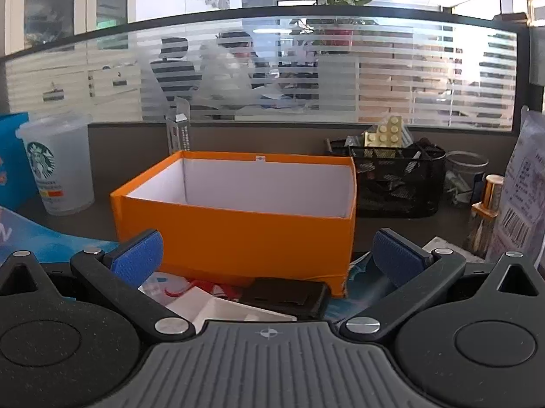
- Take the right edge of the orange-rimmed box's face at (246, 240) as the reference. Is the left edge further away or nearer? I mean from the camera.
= further away
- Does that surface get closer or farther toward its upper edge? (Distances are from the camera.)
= closer
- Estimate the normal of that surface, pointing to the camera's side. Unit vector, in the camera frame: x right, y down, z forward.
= [-0.19, 0.38, -0.91]
